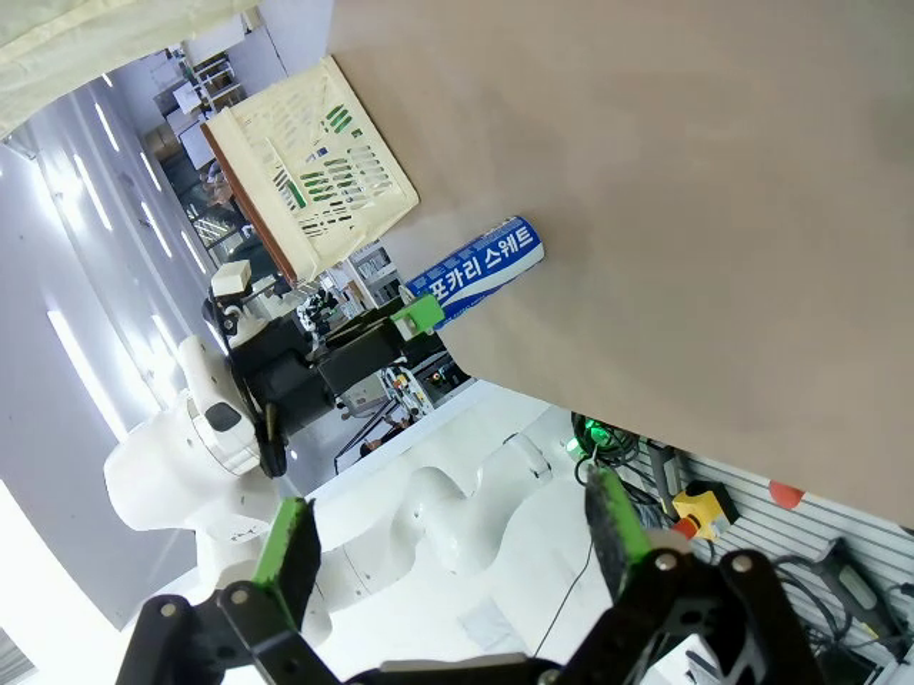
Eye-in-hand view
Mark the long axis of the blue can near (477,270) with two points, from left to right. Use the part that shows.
(419,308) and (536,232)
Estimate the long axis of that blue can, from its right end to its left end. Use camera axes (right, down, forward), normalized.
(-0.81, 0.56, -0.18)
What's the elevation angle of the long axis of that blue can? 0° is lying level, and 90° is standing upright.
87°
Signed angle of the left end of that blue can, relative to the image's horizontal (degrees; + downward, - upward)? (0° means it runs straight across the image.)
33
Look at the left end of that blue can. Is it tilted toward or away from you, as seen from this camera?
toward
